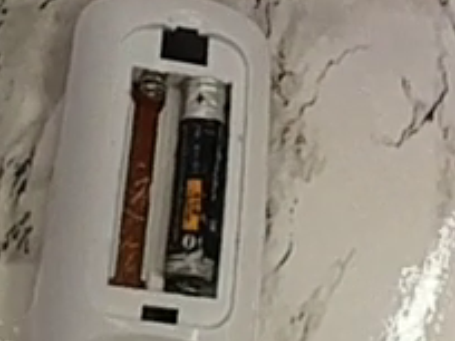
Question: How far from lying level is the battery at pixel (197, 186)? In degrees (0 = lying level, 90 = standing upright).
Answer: 0 degrees

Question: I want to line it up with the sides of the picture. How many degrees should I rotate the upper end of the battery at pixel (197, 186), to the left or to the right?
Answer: turn it 5 degrees left

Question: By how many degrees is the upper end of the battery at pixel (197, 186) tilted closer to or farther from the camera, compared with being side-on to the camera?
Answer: 18 degrees farther

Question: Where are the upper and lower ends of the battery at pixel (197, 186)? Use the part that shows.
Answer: (207, 78) and (186, 294)

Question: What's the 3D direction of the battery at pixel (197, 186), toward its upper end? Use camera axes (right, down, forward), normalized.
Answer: x=0.07, y=-0.94, z=0.32

